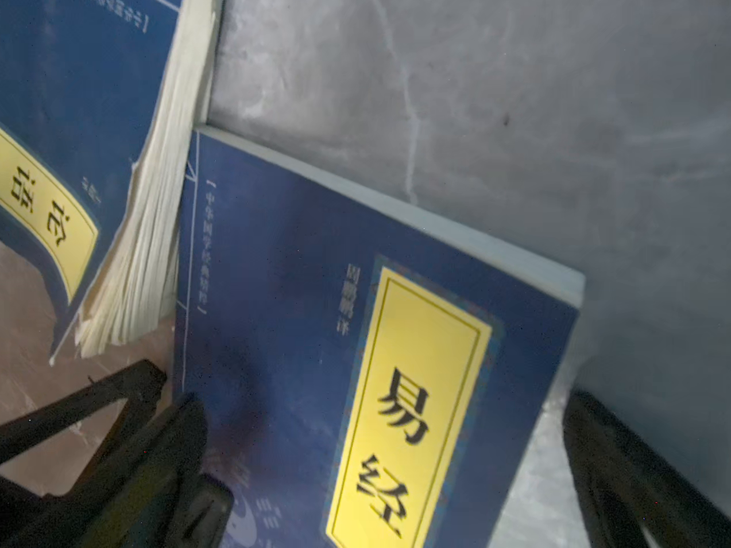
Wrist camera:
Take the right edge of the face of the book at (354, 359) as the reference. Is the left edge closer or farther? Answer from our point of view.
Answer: Farther.
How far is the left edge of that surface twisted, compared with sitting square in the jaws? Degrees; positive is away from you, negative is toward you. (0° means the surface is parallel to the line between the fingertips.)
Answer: 31
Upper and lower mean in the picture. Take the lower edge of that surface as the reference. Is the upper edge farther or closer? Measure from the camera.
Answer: Closer.
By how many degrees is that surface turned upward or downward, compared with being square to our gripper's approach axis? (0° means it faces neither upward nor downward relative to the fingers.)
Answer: 17° up.
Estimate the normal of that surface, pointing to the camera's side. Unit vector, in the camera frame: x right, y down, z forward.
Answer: x=-0.54, y=0.31, z=-0.78
